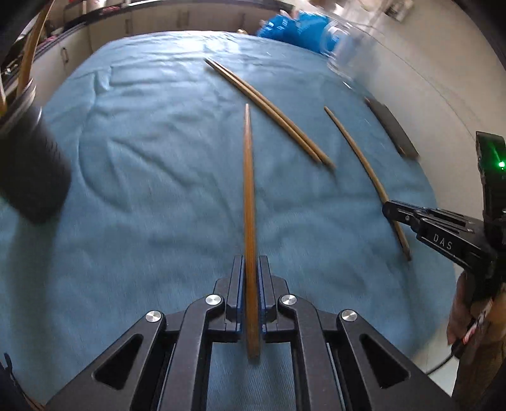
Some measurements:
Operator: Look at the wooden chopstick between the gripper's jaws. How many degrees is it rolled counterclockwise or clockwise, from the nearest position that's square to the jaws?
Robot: counterclockwise by 2°
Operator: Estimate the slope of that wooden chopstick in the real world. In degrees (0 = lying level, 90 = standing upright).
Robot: 1°
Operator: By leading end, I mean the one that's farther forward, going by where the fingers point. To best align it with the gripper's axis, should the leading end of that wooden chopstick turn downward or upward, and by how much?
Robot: turn it downward by 49°
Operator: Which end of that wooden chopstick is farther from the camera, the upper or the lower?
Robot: the upper end
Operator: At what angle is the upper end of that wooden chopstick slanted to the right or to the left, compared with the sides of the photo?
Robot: to the left by 1°
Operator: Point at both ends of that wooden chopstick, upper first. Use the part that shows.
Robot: x=247, y=103 and x=253, y=358
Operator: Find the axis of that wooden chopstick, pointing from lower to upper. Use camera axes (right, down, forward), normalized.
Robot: (-0.03, -0.89, 0.46)
